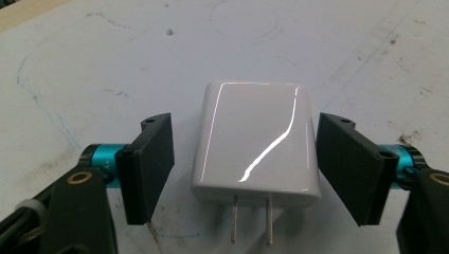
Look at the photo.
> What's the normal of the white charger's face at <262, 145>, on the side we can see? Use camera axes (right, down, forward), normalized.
(-0.02, -0.48, -0.88)
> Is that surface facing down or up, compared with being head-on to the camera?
up
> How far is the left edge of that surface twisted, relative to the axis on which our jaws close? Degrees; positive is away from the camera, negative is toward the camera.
1
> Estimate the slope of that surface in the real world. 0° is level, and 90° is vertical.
2 degrees
